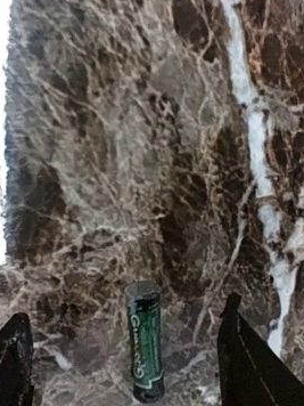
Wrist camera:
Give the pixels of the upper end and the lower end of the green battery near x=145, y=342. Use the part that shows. x=144, y=281 and x=146, y=402
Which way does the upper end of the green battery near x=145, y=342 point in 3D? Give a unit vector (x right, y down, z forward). x=-0.03, y=-0.99, z=-0.12
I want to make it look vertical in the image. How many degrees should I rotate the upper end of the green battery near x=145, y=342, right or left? Turn it 1 deg right.
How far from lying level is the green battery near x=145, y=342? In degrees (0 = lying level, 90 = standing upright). 12 deg.
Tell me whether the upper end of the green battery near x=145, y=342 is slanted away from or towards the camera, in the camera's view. Towards the camera.
